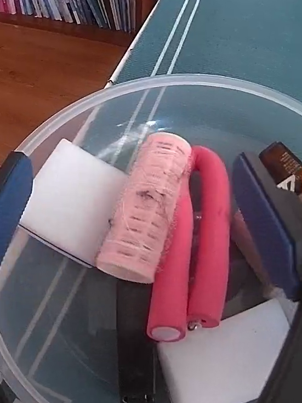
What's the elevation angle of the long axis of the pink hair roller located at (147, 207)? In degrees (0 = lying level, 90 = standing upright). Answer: 4°
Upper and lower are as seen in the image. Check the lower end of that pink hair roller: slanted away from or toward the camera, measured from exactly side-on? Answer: toward the camera
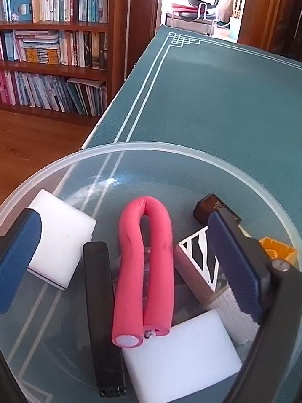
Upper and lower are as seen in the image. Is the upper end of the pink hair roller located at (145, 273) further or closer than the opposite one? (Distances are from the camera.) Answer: further
